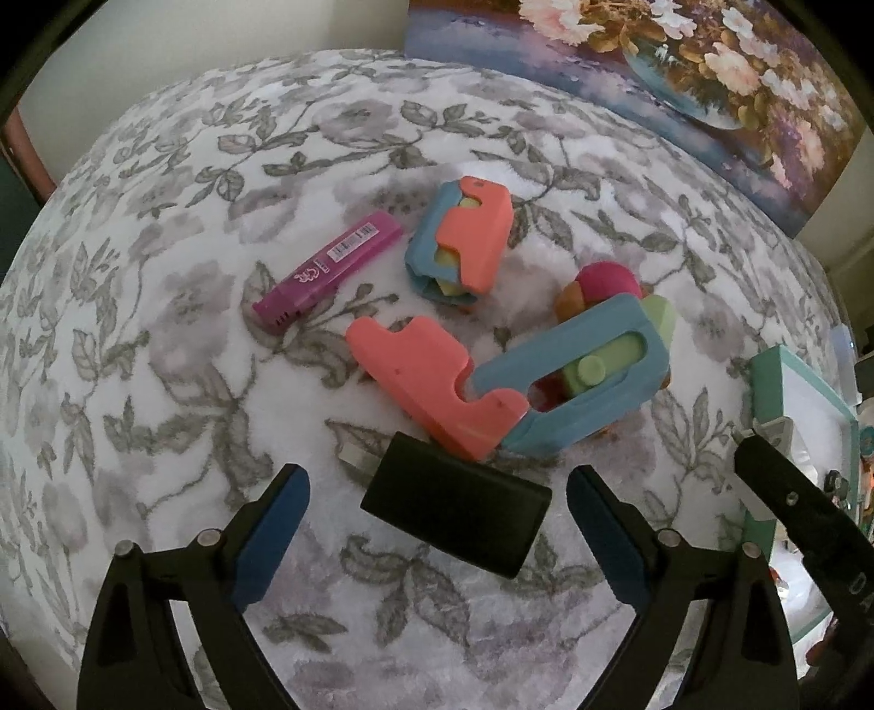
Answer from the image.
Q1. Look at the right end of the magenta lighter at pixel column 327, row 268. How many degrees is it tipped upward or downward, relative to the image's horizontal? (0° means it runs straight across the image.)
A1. 39 deg up

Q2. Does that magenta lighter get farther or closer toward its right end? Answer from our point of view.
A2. Farther

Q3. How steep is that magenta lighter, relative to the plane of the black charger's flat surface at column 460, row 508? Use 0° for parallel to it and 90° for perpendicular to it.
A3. 5 deg

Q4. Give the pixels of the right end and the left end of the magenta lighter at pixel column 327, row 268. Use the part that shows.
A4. column 394, row 217 and column 263, row 324

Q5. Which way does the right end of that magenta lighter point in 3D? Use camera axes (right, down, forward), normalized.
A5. x=0.66, y=-0.68, z=0.32

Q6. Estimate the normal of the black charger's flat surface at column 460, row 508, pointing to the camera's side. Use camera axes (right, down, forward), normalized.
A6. x=-0.02, y=-0.34, z=-0.94

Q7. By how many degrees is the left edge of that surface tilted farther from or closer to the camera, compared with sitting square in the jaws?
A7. 2 deg farther

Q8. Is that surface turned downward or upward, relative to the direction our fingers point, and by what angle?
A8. 32 deg up

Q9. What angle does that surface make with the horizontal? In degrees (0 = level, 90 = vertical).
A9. 6 deg

